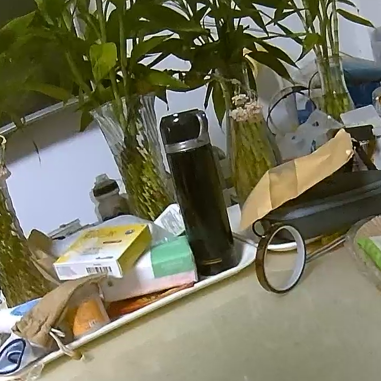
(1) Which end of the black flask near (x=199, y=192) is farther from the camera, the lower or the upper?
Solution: The lower end
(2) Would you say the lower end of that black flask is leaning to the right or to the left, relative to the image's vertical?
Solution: To the right
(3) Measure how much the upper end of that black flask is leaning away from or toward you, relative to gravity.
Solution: 2 deg away from me
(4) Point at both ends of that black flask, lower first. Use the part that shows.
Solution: (x=218, y=273) and (x=180, y=112)
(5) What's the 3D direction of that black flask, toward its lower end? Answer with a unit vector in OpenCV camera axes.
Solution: [0.23, 0.96, 0.17]
